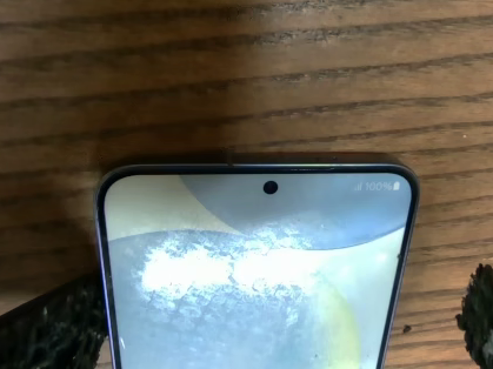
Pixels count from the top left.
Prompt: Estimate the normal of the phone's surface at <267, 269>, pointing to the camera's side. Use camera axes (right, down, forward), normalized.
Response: (0.06, 0.40, -0.91)

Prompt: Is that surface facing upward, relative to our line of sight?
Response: no

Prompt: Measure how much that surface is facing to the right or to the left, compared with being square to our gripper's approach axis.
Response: 10 degrees right

